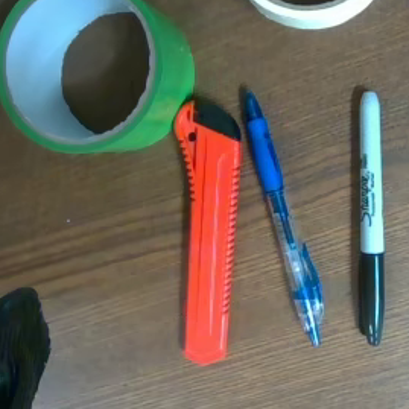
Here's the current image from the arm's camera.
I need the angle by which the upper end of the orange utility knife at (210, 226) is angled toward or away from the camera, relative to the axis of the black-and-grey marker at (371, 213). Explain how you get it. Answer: Ends: upper (211, 101); lower (209, 364)
Axis, lower to upper (right, down, forward): (0.00, -0.98, -0.19)
Other ends: upper (369, 91); lower (373, 344)
Other axis, lower to upper: (-0.02, -0.99, -0.13)
Result: 4 deg toward
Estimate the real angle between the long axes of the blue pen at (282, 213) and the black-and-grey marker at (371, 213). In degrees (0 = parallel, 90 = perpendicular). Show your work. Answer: Ends: lower (322, 344); upper (244, 92)
Axis, upper to lower (right, down, forward): (0.30, 0.95, 0.08)
Other ends: upper (369, 91); lower (373, 344)
Other axis, lower to upper: (-0.02, -0.99, -0.13)
Result: 16 deg
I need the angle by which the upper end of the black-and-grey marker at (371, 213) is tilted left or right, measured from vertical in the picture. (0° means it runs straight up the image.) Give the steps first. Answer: Ends: upper (369, 91); lower (373, 344)
Result: 1 deg left
